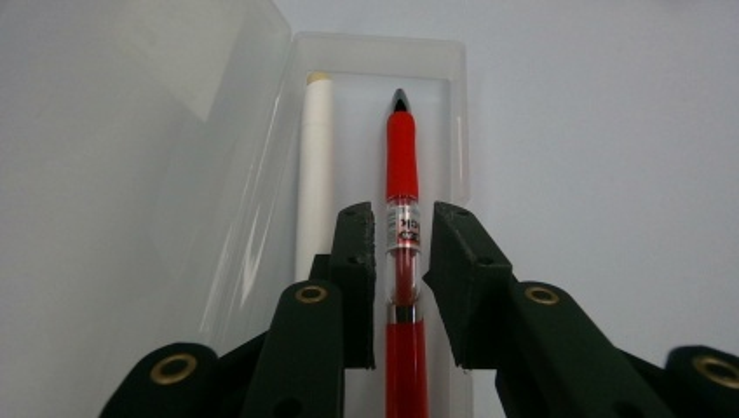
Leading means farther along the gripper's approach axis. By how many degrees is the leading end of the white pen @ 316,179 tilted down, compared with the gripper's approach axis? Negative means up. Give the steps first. Ends: upper 321,72; lower 312,281
Axis, lower to upper (right, down, forward): x=-0.02, y=-0.91, z=0.42
Fingers: x=0.00, y=-0.30, z=0.95
Result: -47
